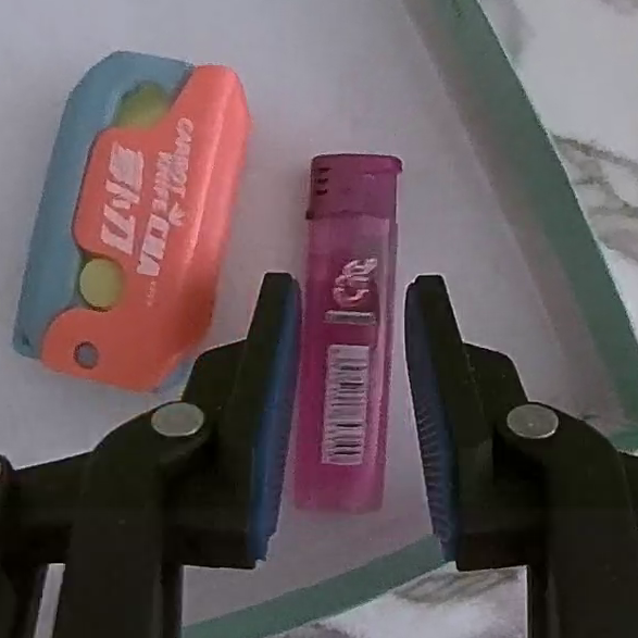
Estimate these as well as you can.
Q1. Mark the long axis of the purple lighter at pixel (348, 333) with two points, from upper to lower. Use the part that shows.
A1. (354, 154) and (341, 511)

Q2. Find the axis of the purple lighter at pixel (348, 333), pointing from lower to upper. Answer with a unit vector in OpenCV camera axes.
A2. x=0.04, y=-1.00, z=-0.02

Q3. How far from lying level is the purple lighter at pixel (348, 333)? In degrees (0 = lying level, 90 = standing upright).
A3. 1 degree

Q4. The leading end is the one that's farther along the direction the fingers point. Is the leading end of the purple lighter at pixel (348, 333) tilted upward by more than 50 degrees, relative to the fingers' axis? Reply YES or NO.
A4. YES

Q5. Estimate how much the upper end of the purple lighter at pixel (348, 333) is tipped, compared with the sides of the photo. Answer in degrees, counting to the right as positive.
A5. 2

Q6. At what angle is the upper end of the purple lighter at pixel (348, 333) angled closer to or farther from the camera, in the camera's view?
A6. 2 degrees closer

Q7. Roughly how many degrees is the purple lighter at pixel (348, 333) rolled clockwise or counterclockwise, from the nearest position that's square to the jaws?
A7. 2 degrees CW

